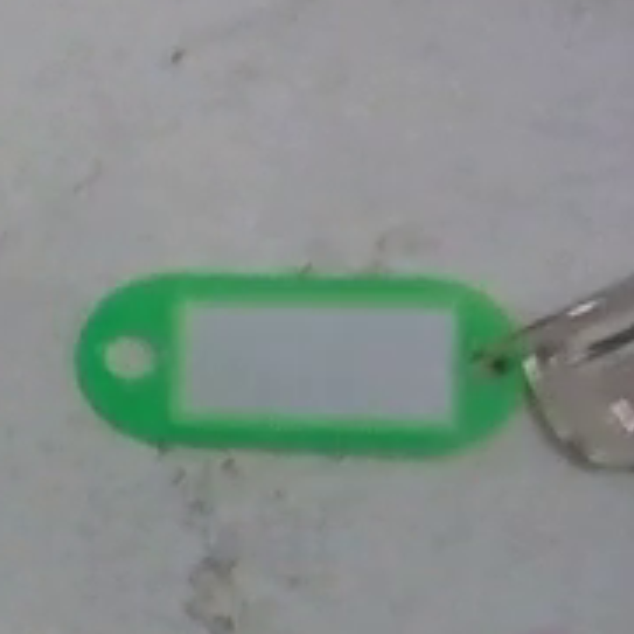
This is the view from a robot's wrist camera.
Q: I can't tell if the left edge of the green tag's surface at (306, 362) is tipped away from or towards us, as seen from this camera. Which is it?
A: Towards us
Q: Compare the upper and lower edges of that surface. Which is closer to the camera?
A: The lower edge
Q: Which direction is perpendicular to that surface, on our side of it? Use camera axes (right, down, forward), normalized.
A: x=0.41, y=-0.27, z=-0.87
